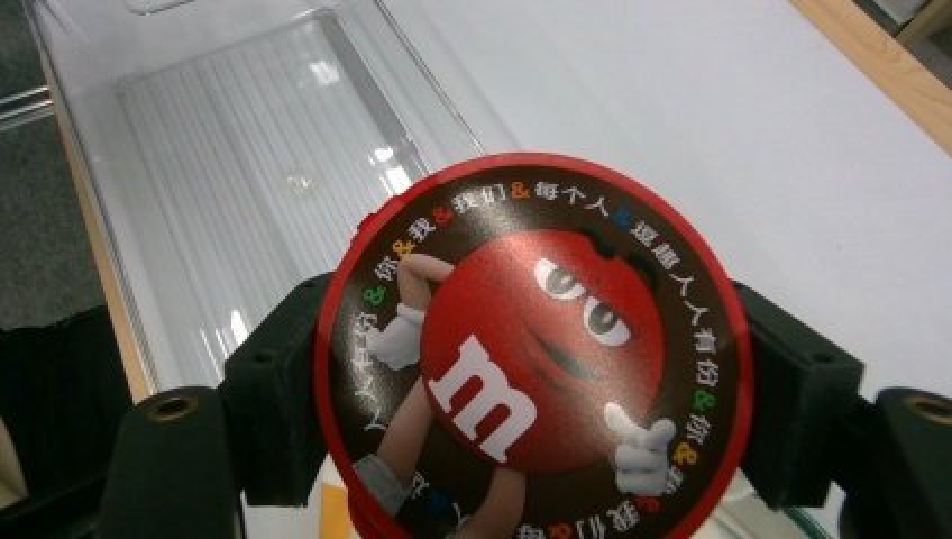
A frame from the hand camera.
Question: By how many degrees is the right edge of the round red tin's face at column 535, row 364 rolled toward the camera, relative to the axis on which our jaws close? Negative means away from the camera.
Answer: 3

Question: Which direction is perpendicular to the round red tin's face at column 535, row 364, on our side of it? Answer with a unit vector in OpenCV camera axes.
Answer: [-0.04, -0.17, -0.98]

